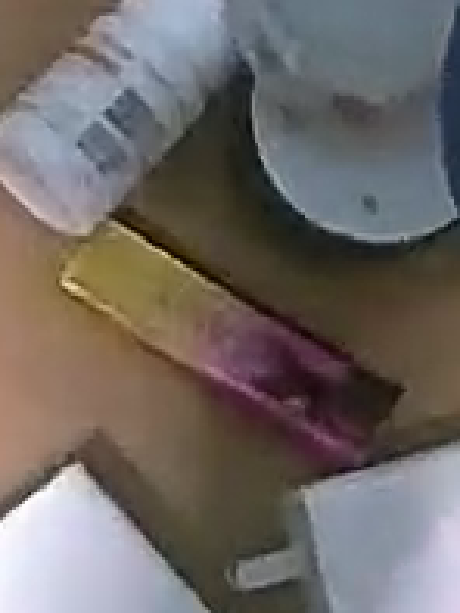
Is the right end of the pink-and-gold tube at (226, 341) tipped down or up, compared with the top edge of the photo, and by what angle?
32° down
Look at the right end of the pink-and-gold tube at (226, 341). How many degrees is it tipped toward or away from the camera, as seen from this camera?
6° away
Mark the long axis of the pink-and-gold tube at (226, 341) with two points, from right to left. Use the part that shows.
(379, 434) and (74, 245)
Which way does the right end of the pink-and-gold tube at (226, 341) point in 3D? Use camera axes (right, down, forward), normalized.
(0.83, 0.55, 0.10)
